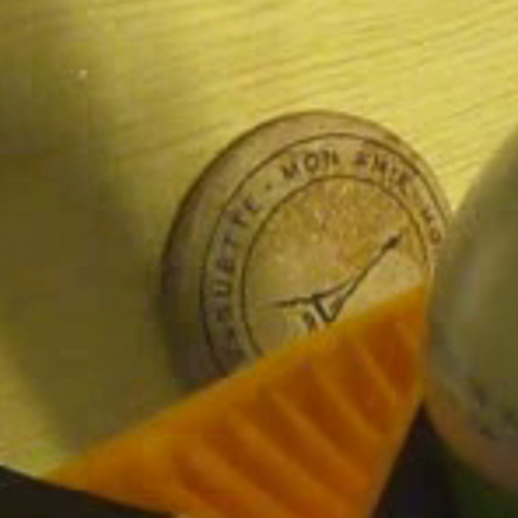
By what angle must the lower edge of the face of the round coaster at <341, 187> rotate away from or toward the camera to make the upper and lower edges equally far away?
0°
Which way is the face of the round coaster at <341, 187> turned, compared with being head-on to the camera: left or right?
right
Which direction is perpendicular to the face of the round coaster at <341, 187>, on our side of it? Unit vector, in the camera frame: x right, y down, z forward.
[0.58, 0.06, -0.81]
